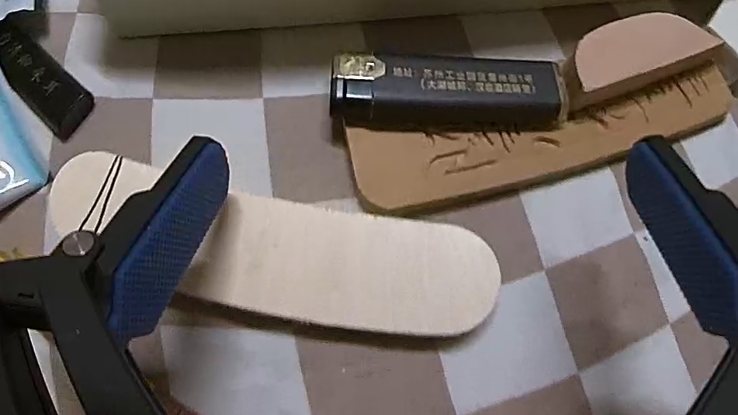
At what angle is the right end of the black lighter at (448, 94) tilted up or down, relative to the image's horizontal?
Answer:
0°
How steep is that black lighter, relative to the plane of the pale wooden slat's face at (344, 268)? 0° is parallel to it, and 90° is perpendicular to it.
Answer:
3°
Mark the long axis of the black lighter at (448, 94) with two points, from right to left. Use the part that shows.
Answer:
(567, 93) and (330, 92)
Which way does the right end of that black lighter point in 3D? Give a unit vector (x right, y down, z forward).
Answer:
x=1.00, y=0.00, z=0.06
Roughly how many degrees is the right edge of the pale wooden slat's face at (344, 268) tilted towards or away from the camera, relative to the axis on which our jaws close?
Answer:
11° away
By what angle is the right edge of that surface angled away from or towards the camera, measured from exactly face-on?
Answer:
3° away
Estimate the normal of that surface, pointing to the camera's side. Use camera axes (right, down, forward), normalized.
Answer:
x=0.11, y=-0.23, z=-0.97
